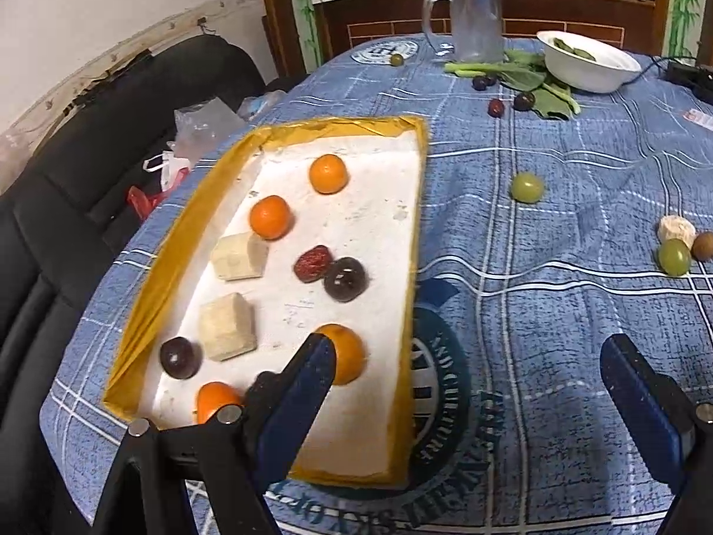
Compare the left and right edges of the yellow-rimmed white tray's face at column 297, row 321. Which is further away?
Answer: The left edge.
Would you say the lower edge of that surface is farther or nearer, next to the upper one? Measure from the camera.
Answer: Nearer.
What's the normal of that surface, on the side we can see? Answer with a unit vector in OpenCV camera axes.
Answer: x=-0.24, y=-0.65, z=-0.72
